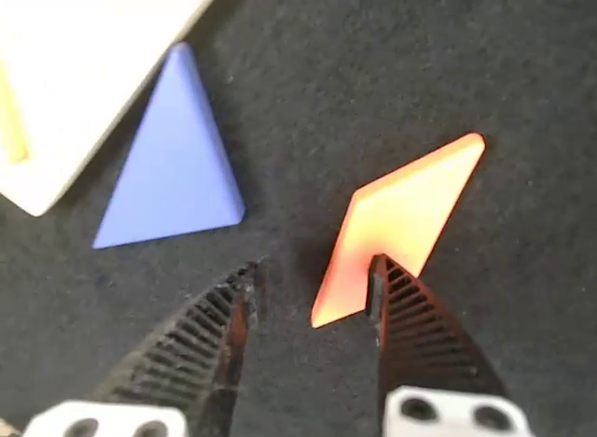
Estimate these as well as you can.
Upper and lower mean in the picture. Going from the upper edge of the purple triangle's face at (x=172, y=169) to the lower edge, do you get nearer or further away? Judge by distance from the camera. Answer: further away
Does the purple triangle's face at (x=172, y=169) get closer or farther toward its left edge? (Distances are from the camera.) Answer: farther
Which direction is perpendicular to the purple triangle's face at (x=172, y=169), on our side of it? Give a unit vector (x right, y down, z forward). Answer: [-0.10, 0.46, -0.88]
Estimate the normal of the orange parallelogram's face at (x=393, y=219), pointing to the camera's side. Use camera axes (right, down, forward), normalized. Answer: [-0.01, 0.52, -0.86]
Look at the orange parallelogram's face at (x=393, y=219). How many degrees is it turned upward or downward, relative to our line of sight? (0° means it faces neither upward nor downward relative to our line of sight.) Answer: downward by 32°
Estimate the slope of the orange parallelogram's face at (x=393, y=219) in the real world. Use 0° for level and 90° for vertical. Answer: 4°
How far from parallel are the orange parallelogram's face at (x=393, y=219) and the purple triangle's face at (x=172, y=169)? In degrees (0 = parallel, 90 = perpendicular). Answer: 6°
